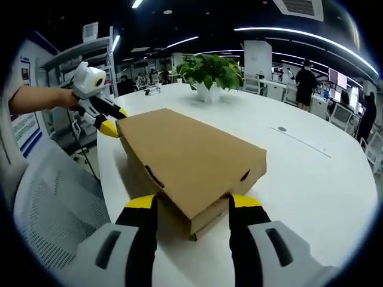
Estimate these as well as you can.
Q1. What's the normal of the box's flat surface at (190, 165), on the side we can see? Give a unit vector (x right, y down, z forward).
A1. (-0.04, -0.82, -0.56)

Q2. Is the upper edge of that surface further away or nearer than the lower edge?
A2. further away

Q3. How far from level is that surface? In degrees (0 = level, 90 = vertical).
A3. 1°

